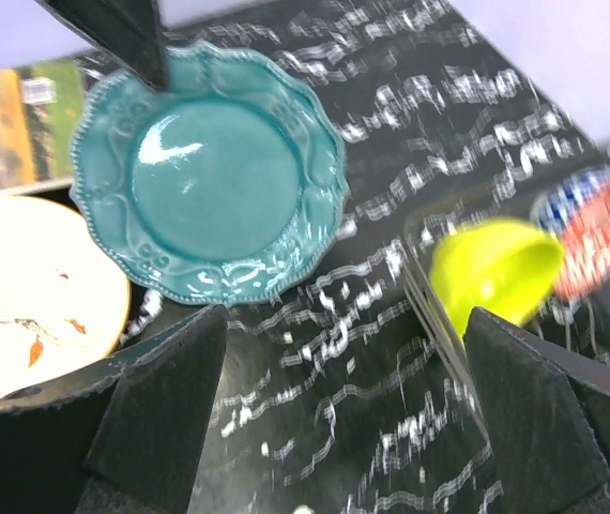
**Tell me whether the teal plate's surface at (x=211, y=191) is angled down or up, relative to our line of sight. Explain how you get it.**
Normal (right, down, forward): x=0.12, y=0.41, z=-0.91
Result: Down

